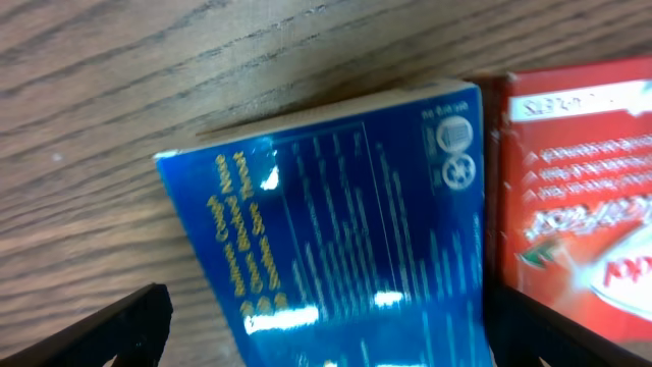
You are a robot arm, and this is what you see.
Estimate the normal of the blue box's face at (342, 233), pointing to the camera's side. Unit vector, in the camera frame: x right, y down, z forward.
[0.01, 0.32, -0.95]
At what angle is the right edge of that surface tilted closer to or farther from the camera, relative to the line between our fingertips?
farther from the camera by 1°
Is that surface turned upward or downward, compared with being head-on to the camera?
downward
